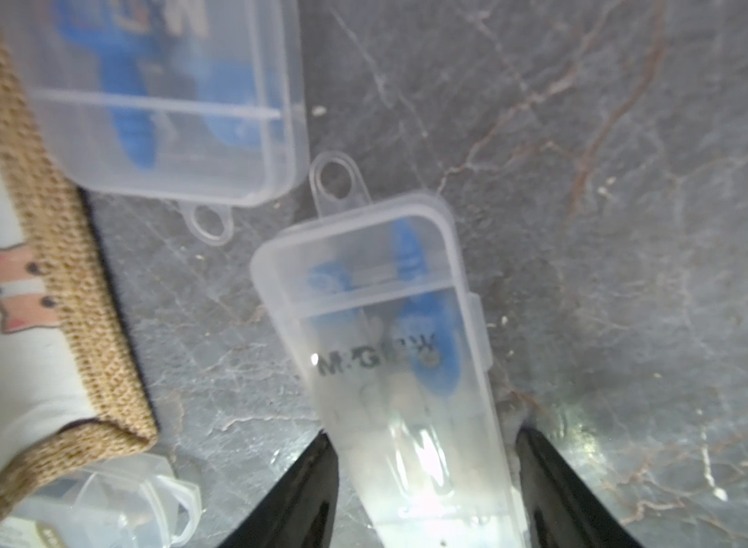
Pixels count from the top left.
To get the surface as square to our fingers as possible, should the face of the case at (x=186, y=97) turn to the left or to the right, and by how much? turn it 4° right
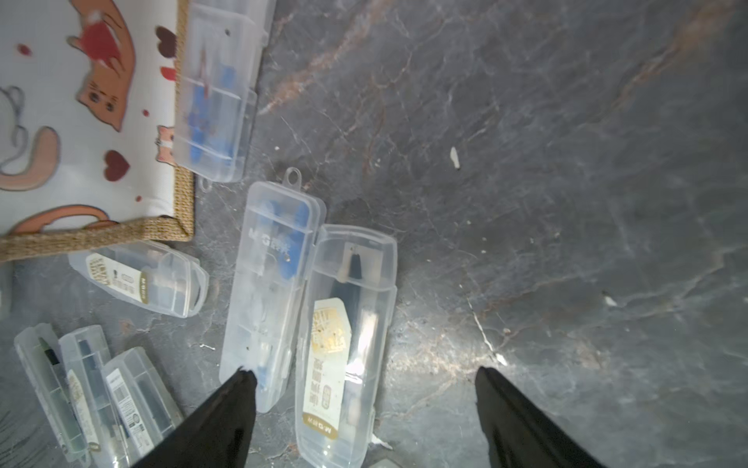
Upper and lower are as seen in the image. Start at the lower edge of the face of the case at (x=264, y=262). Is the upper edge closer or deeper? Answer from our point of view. closer
